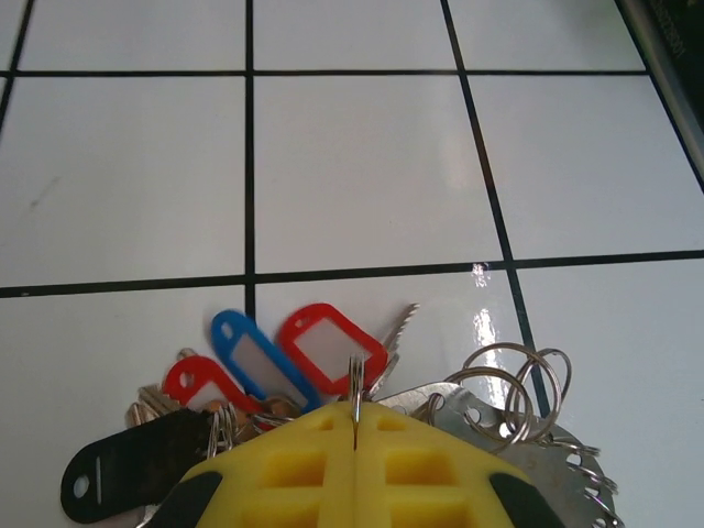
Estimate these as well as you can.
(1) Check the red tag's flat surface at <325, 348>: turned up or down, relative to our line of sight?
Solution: Up
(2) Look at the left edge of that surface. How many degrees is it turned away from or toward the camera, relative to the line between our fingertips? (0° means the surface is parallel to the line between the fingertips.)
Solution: Toward the camera by 6°
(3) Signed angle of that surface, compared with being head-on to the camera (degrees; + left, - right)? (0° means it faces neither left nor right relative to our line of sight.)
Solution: -2
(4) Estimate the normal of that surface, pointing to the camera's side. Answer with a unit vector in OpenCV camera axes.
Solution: x=0.10, y=-0.38, z=-0.92
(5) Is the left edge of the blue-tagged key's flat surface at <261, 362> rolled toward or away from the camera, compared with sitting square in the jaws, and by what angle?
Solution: Toward the camera by 5°
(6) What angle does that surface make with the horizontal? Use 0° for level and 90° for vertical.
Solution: 2°
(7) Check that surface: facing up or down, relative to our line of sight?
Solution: Up
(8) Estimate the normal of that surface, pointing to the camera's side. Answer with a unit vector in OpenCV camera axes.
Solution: x=0.09, y=-0.36, z=-0.93
